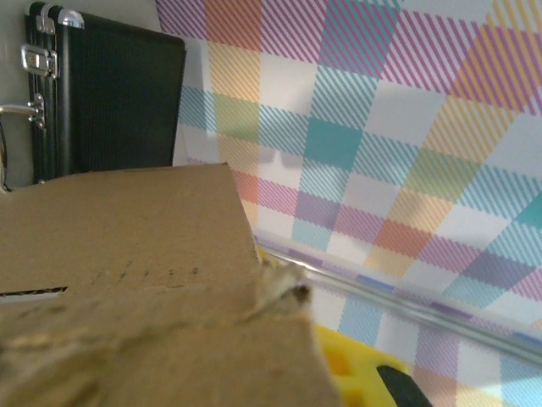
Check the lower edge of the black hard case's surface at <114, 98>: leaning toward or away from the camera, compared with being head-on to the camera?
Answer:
away
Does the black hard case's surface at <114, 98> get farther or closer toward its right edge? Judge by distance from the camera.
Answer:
farther
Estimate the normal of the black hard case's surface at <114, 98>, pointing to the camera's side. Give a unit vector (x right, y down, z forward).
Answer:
x=0.91, y=0.33, z=-0.24
